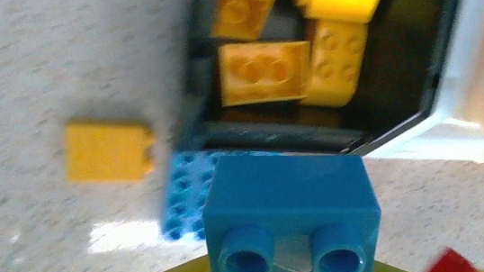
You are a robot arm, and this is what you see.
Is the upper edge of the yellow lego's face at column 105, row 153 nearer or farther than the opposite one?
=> nearer
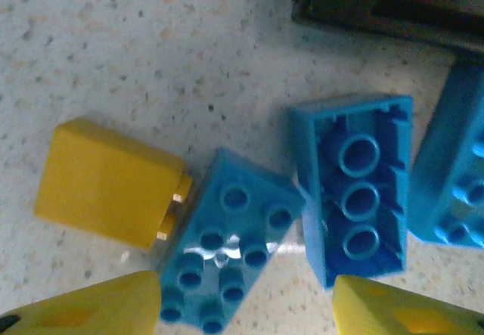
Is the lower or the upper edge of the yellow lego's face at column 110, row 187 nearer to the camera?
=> the upper edge
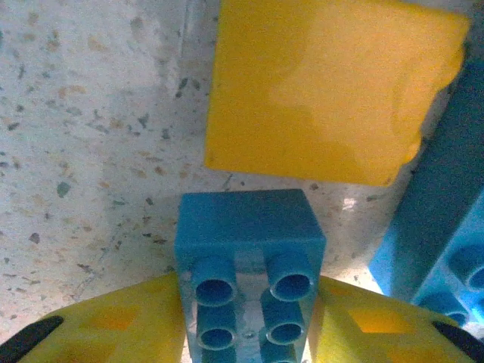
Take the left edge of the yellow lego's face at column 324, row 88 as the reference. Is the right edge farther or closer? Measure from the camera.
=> farther
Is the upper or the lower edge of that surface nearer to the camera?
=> the upper edge
